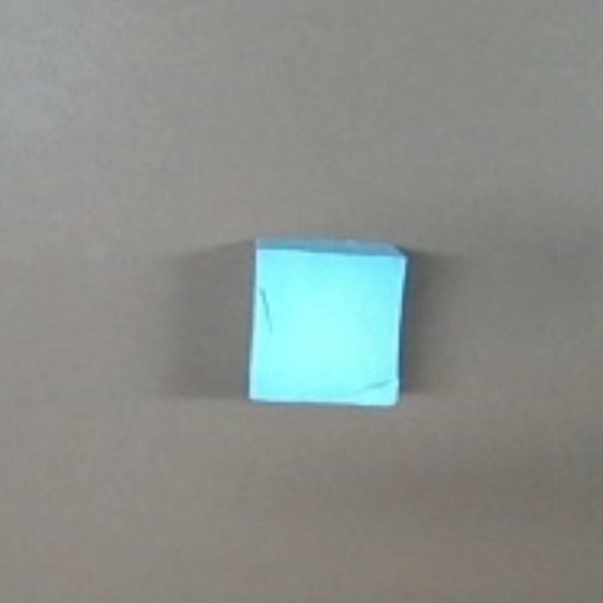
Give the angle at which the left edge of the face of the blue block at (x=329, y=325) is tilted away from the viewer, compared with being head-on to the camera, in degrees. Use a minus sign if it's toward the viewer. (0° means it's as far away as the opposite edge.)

-5

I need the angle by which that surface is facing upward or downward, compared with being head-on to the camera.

5° downward

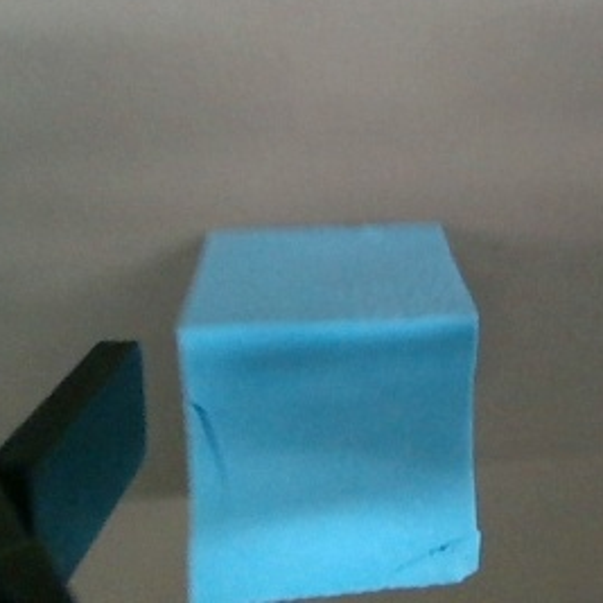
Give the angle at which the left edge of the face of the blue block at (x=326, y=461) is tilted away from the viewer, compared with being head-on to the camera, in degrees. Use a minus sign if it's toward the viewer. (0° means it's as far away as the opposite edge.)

-5

